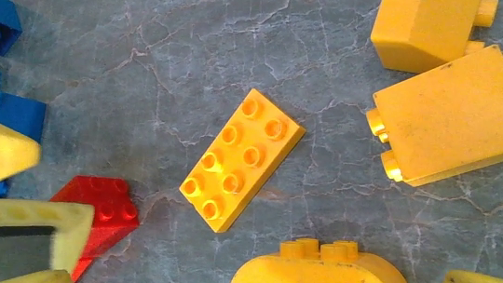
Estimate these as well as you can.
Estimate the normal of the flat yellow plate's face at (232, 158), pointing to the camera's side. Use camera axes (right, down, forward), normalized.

x=-0.46, y=-0.14, z=-0.88

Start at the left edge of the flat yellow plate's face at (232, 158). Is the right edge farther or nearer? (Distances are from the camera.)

Nearer.

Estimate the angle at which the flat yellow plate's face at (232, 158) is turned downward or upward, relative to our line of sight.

7° upward.

